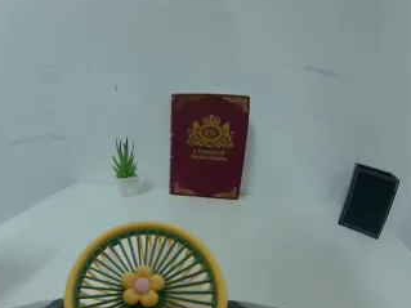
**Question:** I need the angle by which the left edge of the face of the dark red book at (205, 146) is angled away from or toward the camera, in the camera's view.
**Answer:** 1 deg away from the camera

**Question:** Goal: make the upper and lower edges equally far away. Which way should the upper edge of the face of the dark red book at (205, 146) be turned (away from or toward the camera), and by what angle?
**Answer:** turn it 5 deg away from the camera

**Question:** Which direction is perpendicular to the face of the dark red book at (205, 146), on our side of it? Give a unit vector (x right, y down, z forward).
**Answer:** (-0.01, 0.12, -0.99)

